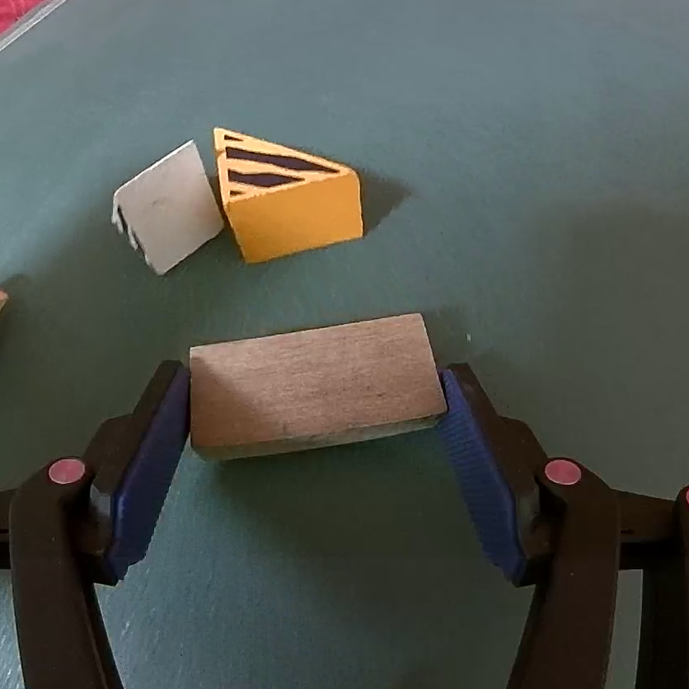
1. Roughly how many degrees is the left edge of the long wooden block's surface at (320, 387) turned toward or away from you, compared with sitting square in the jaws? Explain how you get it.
Normal (right, down, forward): x=-0.02, y=-0.41, z=-0.91
Line between the fingertips: x=1.00, y=0.00, z=0.07
Result: away by 4 degrees
